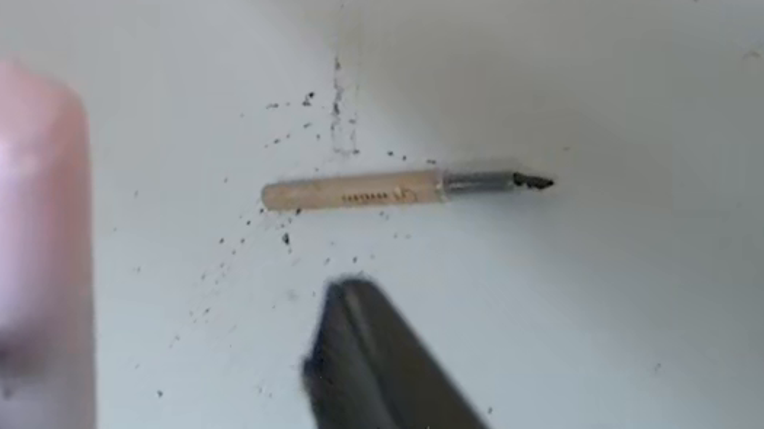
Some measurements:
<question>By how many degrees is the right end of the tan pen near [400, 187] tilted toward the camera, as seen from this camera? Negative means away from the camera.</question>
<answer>21</answer>
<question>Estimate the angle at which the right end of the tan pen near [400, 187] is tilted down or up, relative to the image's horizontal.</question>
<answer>up by 4 deg</answer>
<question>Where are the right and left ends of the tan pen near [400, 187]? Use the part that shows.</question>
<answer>[551, 176] and [261, 198]</answer>
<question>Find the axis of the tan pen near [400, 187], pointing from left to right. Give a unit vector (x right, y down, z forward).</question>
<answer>x=0.92, y=-0.11, z=-0.37</answer>
